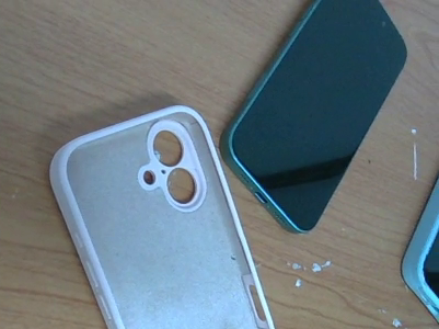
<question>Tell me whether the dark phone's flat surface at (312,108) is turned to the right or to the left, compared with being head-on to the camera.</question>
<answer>Right.</answer>
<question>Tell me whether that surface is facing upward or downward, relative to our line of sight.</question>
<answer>Up.</answer>
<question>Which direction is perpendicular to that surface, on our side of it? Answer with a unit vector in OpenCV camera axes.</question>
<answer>[0.65, -0.20, -0.73]</answer>
